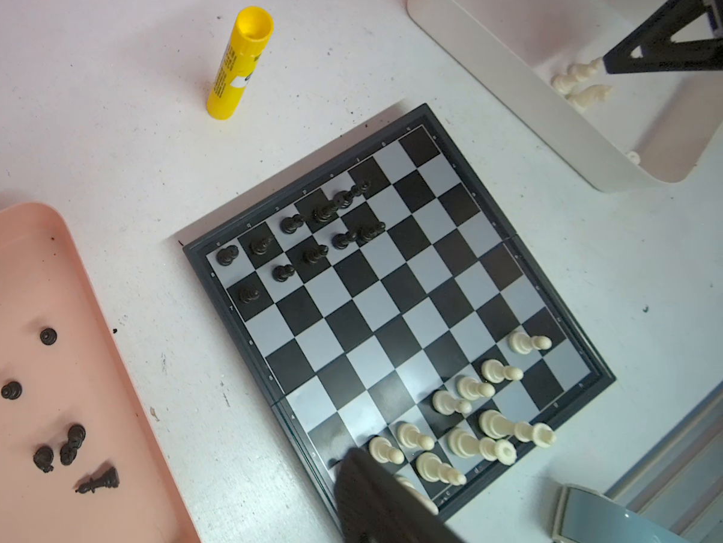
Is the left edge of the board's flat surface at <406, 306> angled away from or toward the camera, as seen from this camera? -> Toward.
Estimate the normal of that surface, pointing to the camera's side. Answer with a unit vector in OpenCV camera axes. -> x=0.52, y=-0.17, z=-0.84
